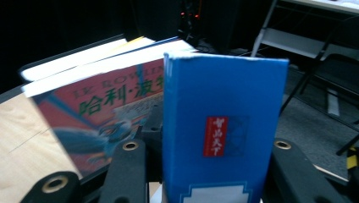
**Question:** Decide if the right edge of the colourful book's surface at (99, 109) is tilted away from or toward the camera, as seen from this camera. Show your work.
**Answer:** Normal (right, down, forward): (0.60, 0.62, -0.51)
Result: away

